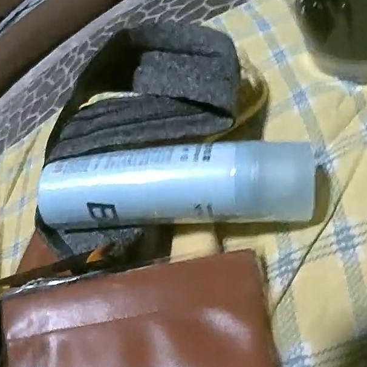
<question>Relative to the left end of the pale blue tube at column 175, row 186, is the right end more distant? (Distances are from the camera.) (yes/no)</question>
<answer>no</answer>
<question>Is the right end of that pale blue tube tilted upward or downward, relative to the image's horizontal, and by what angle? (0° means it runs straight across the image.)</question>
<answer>up by 3°</answer>
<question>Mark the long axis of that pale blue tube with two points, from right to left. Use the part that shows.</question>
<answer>column 315, row 183 and column 37, row 199</answer>
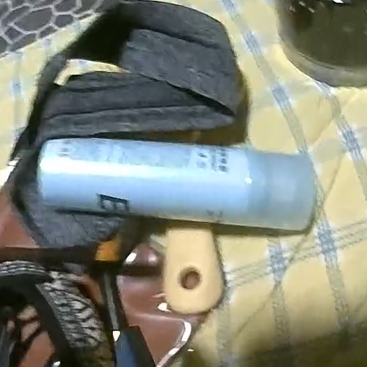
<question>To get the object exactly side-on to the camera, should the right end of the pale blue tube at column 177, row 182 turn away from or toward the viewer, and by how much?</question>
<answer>turn it toward the viewer by 1°</answer>
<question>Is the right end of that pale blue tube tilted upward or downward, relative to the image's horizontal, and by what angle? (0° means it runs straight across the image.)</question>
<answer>down by 5°</answer>
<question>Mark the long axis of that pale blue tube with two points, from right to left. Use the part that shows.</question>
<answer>column 316, row 196 and column 37, row 172</answer>
